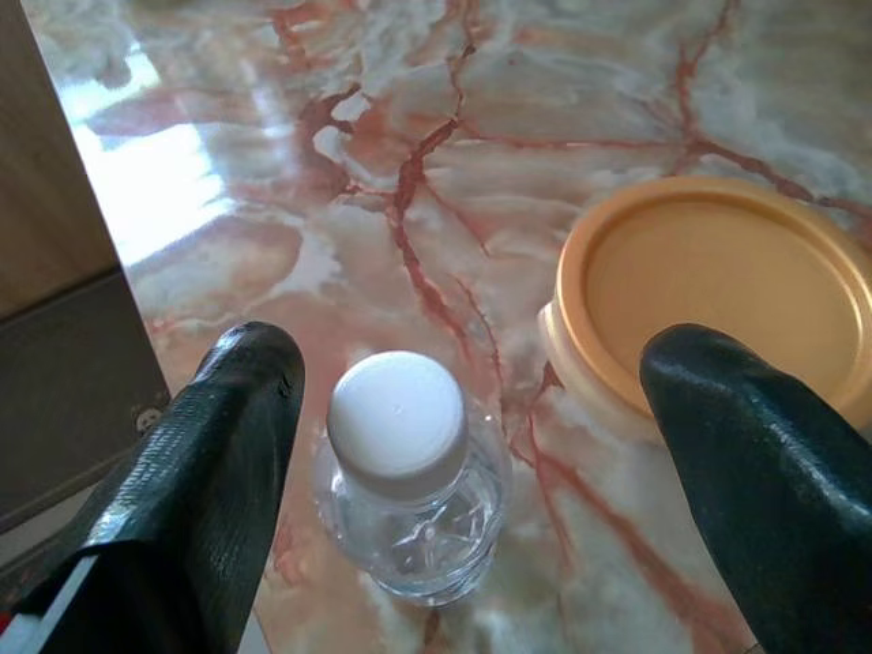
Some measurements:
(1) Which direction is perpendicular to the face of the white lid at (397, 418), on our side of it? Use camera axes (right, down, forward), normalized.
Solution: [0.03, -0.51, -0.86]
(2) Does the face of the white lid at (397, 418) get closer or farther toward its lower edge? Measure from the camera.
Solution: Closer
